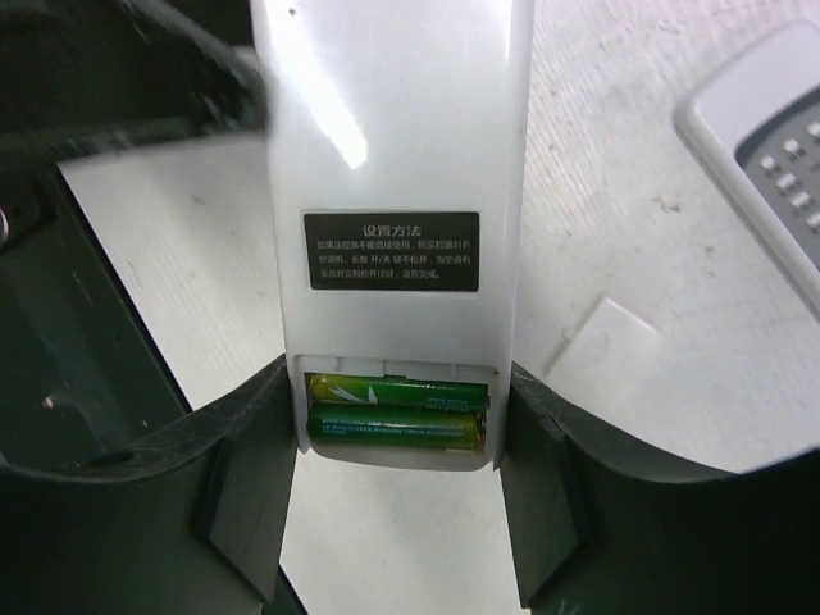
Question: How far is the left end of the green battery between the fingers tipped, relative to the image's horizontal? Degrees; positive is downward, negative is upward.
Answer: -4

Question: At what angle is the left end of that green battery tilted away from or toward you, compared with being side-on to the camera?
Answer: Away by 11°

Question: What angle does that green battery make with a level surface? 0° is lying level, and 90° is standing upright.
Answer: 0°

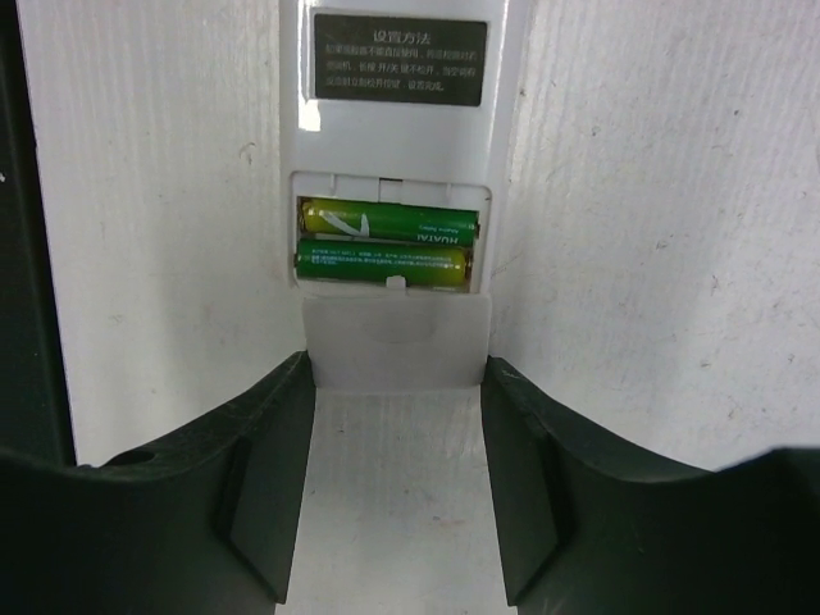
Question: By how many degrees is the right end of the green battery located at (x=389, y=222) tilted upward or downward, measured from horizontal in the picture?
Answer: Down by 6°

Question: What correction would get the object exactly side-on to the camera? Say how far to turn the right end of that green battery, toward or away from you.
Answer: Turn it away from me by 3°

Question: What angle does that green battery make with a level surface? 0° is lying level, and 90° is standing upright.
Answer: 0°

